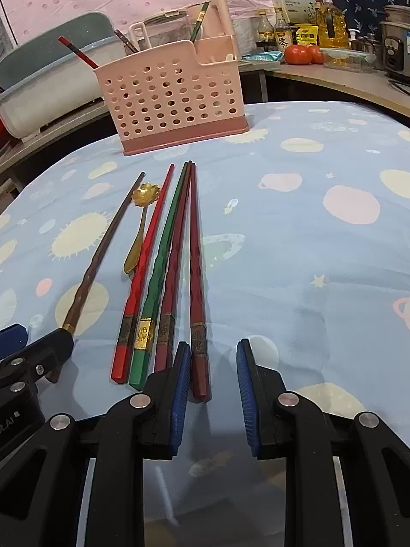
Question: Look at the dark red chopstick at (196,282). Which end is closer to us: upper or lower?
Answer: lower

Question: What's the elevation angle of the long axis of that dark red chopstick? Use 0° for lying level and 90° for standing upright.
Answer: 1 deg

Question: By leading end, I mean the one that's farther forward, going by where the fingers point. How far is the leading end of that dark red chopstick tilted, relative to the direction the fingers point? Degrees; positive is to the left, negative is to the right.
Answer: 5

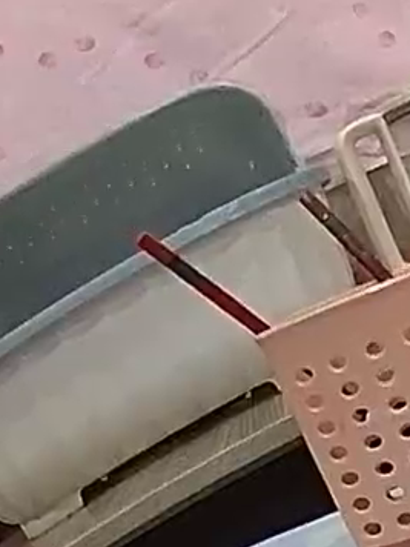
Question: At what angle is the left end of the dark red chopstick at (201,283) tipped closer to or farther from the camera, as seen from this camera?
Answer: closer by 1 deg

